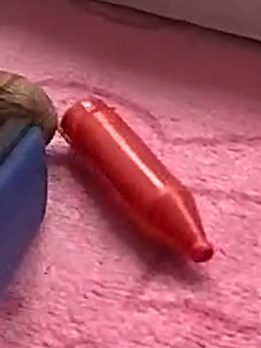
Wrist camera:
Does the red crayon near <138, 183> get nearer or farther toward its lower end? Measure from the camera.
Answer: Nearer
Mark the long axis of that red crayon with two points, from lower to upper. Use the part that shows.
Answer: <207, 260> and <71, 105>
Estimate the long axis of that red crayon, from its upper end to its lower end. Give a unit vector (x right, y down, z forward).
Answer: [0.55, 0.64, -0.54]
